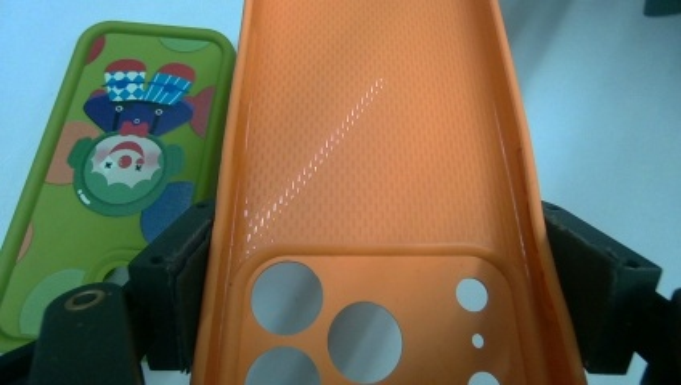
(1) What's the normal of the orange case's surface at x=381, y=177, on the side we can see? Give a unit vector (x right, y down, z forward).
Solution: x=0.04, y=-0.37, z=-0.93
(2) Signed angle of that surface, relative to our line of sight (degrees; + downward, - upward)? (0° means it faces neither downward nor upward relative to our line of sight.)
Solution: -25
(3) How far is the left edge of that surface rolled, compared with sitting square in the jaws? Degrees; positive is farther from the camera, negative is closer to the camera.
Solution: -2
